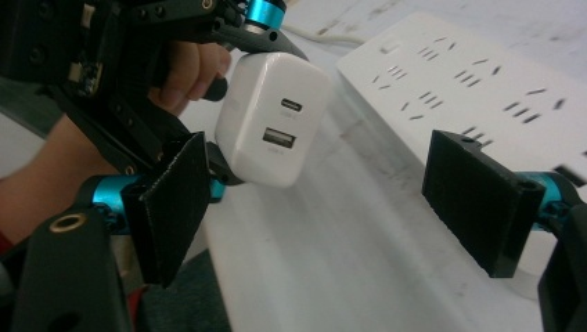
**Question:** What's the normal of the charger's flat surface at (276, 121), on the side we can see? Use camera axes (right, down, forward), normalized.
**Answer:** [0.24, 0.31, -0.92]

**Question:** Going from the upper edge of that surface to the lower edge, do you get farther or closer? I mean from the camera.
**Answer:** Farther.

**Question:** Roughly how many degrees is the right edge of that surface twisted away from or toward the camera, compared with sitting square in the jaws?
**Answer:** Away by 14 deg.

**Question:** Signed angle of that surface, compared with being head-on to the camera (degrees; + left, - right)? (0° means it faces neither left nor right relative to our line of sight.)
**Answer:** -11

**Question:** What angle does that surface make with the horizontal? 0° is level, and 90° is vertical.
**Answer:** 71 deg.

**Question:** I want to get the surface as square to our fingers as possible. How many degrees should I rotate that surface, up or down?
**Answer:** Turn it up by 1 deg.

